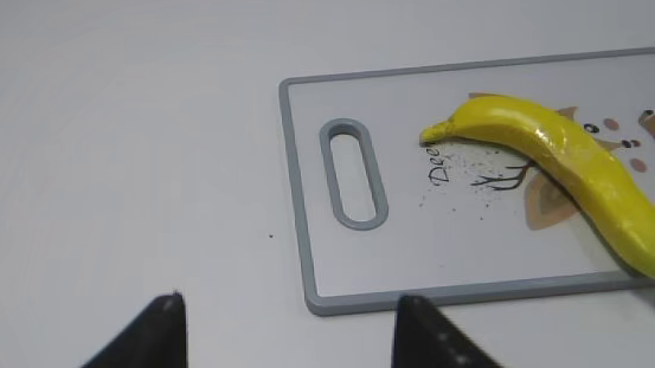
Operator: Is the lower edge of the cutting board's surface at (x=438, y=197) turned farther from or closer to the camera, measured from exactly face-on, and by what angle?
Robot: closer by 40 degrees
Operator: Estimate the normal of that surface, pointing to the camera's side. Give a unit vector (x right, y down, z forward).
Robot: (0.00, -0.65, -0.76)
